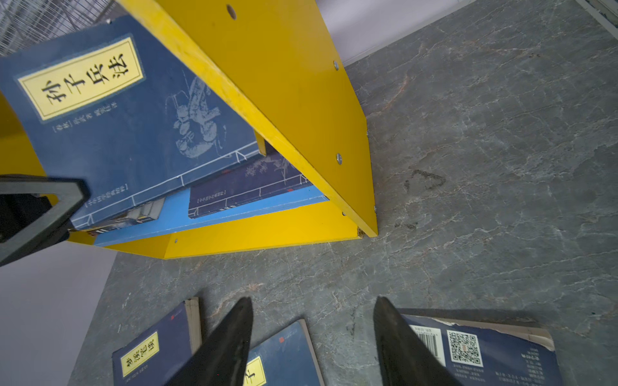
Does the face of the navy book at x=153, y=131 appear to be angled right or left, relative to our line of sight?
left
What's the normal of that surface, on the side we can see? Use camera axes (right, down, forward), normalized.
[-0.25, 0.08, -0.97]
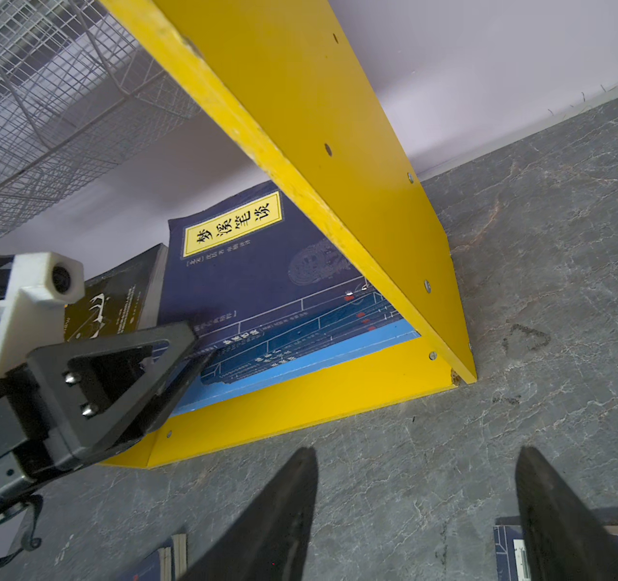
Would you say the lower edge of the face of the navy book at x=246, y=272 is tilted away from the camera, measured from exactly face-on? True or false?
false
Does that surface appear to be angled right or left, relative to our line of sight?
left
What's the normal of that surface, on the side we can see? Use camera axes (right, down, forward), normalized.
[-0.50, -0.39, -0.77]
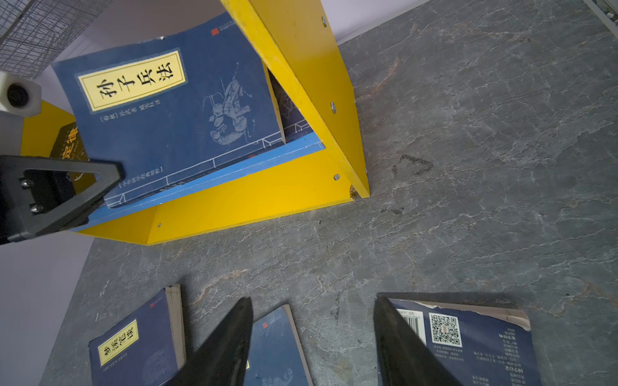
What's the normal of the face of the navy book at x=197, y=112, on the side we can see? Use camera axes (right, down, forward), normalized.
[-0.18, 0.00, -0.98]
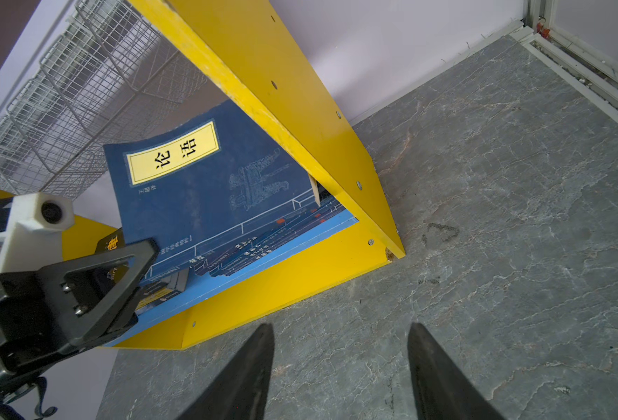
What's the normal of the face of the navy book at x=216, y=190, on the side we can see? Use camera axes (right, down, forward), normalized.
[-0.34, -0.18, -0.92]
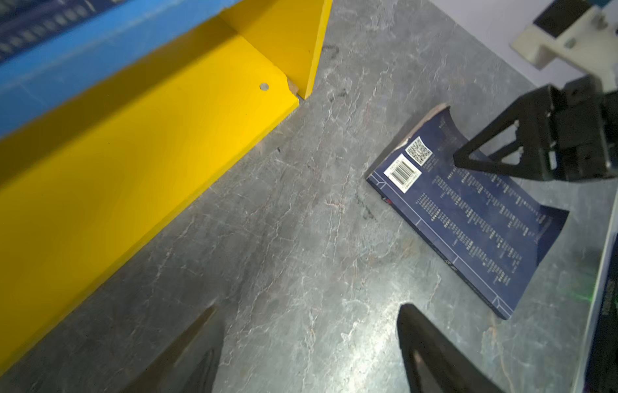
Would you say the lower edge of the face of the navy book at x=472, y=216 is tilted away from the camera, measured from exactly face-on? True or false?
false
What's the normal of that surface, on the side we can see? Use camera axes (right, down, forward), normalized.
[0.15, -0.28, -0.95]
